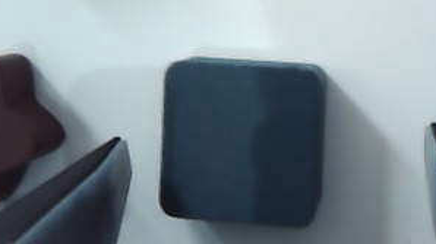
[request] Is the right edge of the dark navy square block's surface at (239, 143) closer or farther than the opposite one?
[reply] closer
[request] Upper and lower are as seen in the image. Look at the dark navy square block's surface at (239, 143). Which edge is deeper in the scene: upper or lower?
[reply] lower
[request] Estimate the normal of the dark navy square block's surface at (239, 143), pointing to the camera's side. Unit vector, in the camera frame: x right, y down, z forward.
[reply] x=-0.27, y=0.17, z=-0.95
